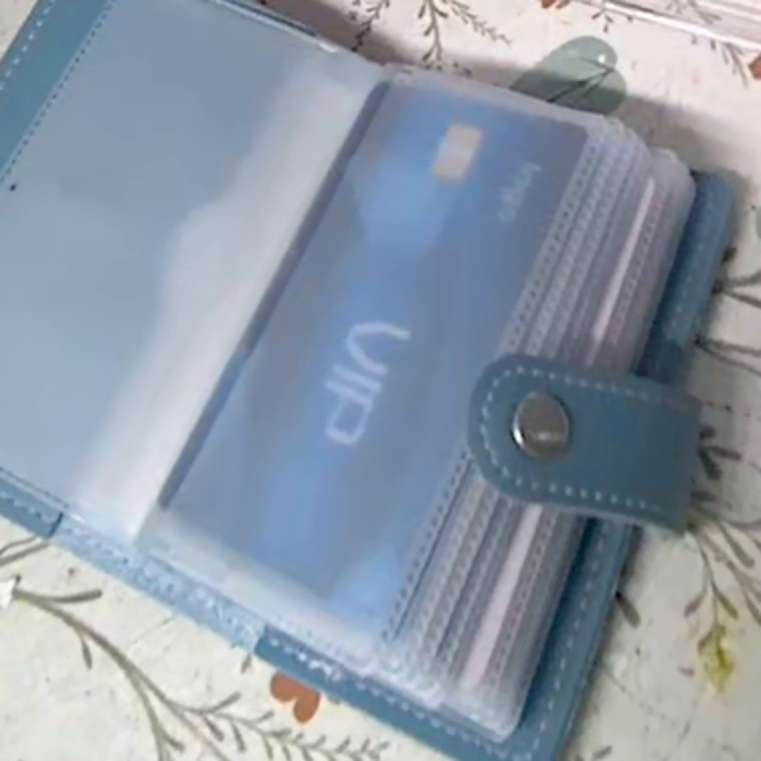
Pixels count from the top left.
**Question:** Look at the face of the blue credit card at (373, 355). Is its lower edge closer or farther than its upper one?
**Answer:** closer

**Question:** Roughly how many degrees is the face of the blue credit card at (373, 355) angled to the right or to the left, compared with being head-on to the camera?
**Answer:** to the left by 29 deg

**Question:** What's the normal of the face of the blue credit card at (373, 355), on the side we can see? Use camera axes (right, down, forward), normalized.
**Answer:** [-0.44, -0.40, -0.81]

